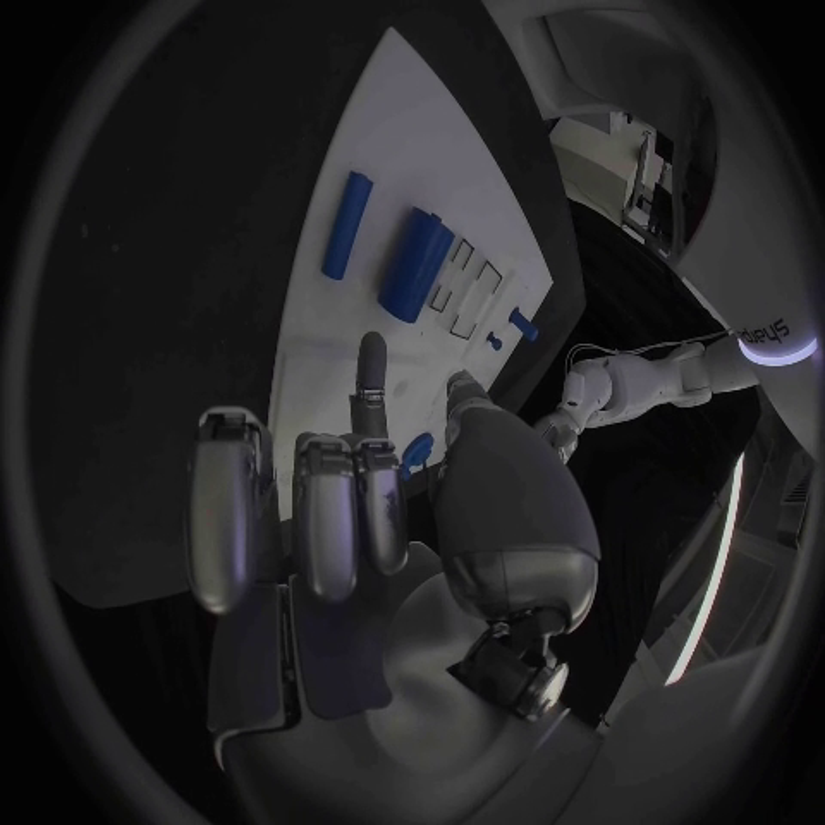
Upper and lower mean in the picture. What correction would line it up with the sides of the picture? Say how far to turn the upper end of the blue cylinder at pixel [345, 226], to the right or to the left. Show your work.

Ends: upper [363, 175]; lower [330, 277]
Result: turn it left by 18°

